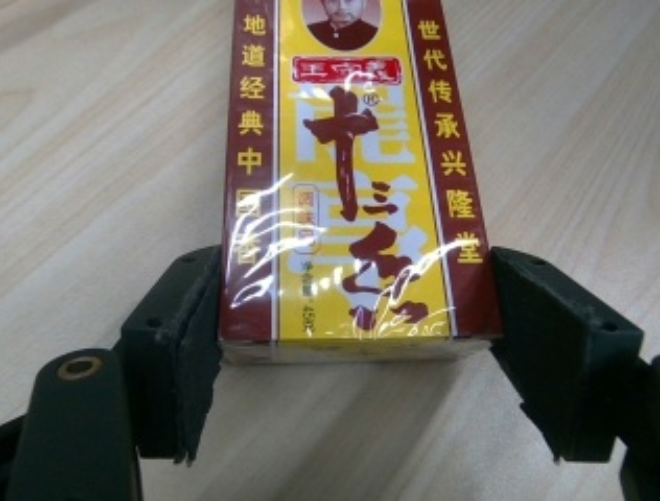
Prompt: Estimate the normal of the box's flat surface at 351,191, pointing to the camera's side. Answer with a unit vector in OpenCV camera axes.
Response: (0.08, -0.37, -0.93)

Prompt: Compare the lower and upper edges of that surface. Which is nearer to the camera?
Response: the lower edge

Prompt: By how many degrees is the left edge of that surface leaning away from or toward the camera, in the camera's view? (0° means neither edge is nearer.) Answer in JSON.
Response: {"direction": "toward", "degrees": 8}

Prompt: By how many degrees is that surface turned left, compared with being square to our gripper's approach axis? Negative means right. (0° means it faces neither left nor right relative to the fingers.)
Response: -4

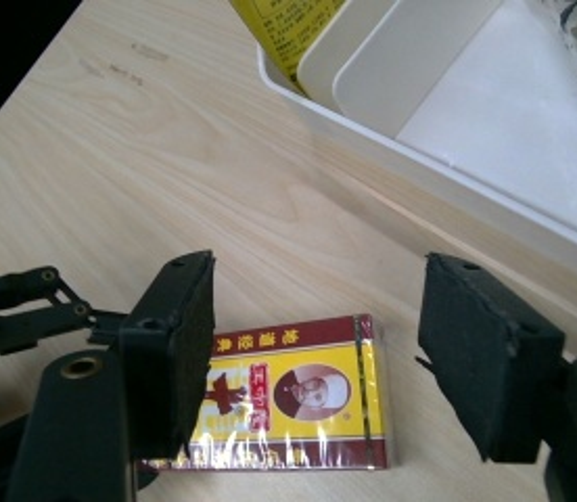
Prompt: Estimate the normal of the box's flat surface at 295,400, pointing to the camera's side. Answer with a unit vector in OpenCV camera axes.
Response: (-0.39, -0.34, -0.85)

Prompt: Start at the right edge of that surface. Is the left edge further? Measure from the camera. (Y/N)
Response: Y

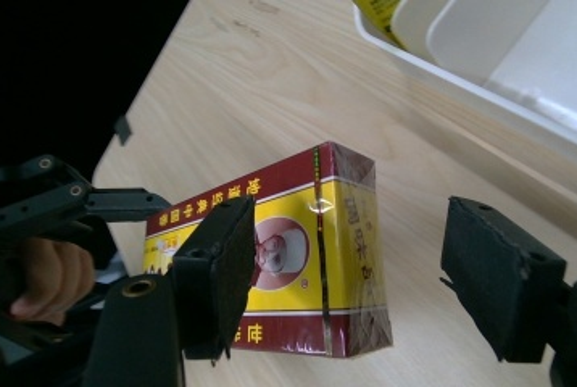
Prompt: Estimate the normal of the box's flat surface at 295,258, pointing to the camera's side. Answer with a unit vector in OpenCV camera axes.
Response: (-0.65, -0.19, -0.74)

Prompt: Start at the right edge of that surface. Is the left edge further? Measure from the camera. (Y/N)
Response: Y

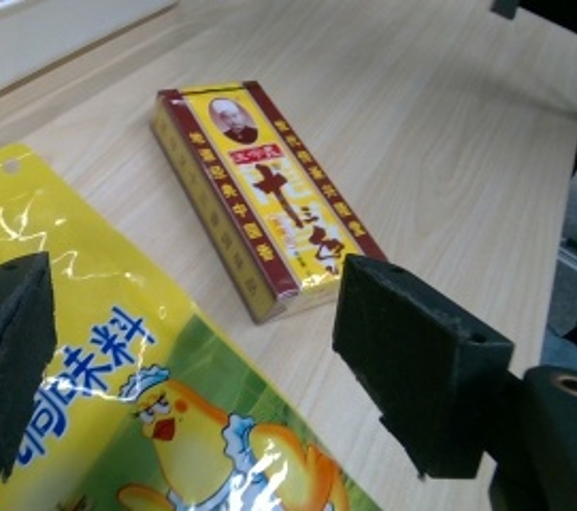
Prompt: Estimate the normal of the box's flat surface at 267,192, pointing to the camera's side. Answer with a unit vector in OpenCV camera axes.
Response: (0.39, -0.55, -0.74)

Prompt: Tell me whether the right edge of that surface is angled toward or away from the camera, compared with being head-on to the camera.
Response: away

